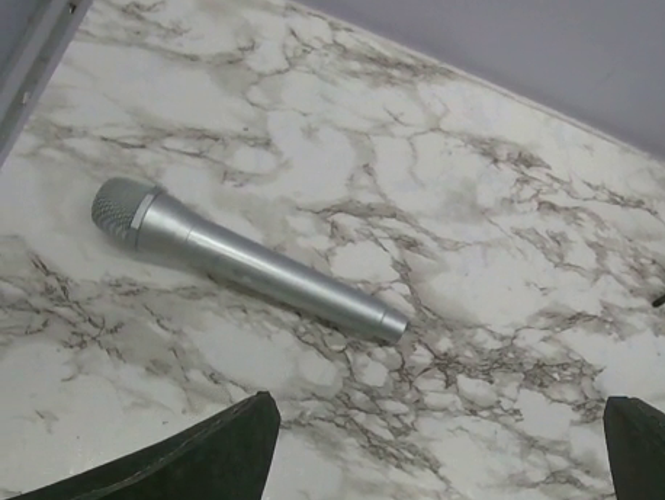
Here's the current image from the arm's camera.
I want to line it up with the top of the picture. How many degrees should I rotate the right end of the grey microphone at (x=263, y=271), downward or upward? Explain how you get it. Ends: right (x=403, y=333); left (x=95, y=196)
Result: turn it 24° upward
